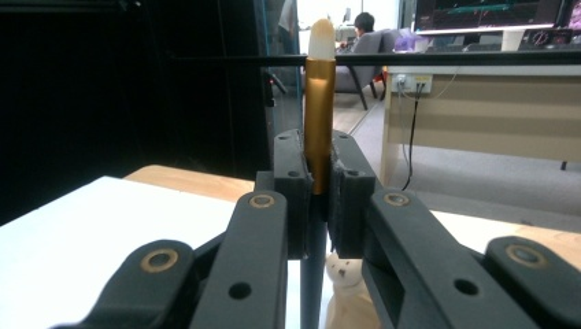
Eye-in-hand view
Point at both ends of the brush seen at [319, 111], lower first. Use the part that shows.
[315, 194] and [324, 19]
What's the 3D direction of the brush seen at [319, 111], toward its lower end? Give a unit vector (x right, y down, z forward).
[-0.04, 0.99, 0.16]
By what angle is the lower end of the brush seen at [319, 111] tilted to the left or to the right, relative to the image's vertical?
To the left by 3°
